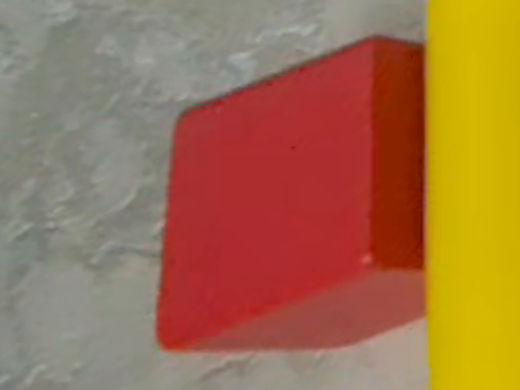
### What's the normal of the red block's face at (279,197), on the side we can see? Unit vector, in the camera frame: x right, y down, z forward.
[-0.70, -0.16, -0.70]

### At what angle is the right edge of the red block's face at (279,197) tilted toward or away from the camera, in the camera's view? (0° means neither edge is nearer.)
44° toward

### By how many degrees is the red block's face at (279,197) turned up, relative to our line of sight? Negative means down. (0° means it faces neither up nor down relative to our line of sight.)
12

